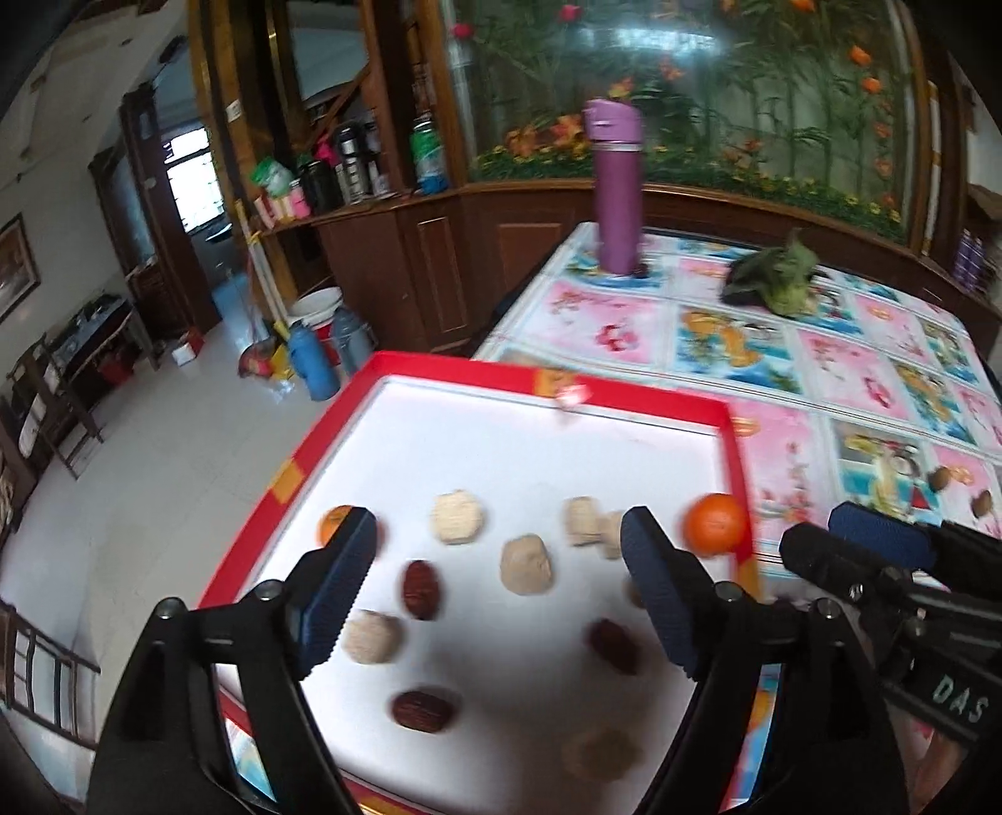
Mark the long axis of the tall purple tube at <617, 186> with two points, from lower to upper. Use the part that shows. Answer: <617, 274> and <613, 99>
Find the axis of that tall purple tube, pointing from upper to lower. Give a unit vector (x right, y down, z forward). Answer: (0.11, 0.73, 0.67)
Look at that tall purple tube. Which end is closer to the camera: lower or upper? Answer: upper
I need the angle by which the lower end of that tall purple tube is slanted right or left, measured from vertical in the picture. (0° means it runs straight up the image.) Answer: right by 1 deg
